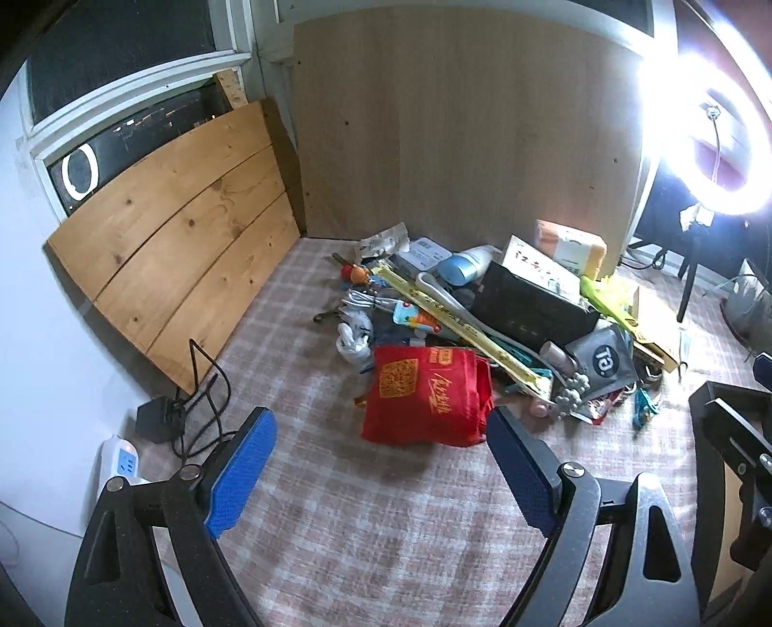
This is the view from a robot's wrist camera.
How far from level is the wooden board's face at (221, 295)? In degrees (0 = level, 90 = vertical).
77 degrees

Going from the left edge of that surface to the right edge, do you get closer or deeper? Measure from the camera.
Deeper

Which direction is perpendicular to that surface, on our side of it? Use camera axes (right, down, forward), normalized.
[0.93, -0.01, -0.37]

